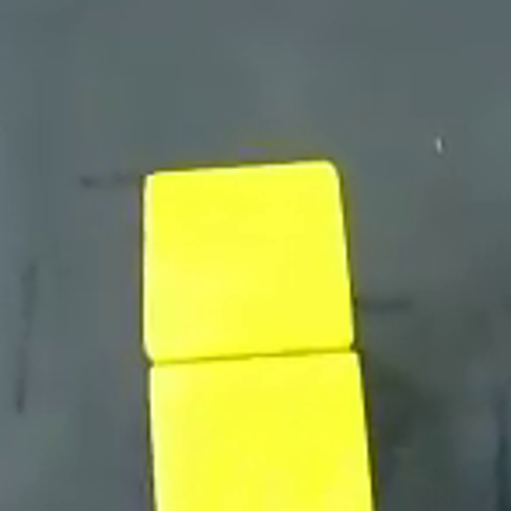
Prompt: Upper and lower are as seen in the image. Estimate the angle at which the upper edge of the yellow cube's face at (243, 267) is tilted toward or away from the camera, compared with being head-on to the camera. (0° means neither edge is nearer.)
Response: 19° away from the camera

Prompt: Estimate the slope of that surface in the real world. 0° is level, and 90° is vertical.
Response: 1°

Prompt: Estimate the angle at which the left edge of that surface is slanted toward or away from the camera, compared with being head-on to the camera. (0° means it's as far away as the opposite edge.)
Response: 4° away from the camera

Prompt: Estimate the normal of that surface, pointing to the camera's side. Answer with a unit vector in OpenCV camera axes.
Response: (-0.04, -0.35, -0.94)

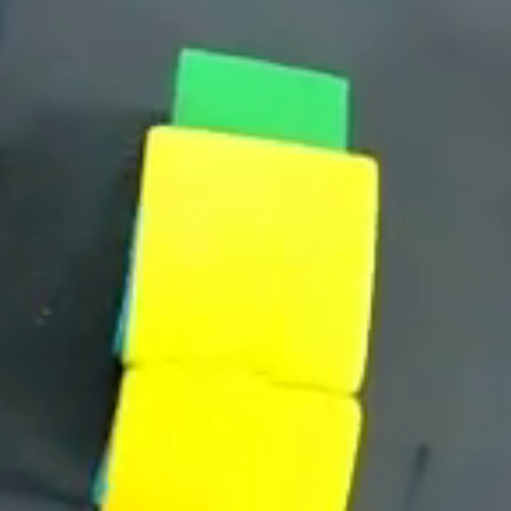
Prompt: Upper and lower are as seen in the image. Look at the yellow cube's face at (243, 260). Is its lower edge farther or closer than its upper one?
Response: closer

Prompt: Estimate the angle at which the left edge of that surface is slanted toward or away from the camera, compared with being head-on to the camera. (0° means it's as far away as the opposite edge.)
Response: 9° toward the camera

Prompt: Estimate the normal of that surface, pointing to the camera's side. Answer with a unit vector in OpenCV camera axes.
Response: (0.17, -0.18, -0.97)

